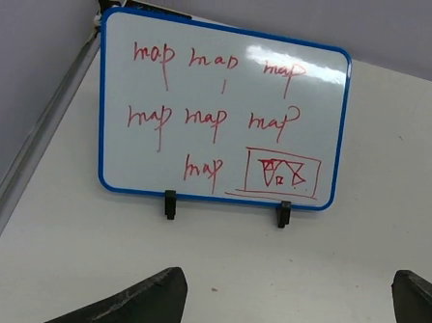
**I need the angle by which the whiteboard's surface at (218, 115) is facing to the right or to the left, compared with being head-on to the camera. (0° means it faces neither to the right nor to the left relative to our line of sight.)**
left by 1°

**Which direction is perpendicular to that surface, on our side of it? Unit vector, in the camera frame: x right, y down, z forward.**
(-0.02, 0.03, -1.00)

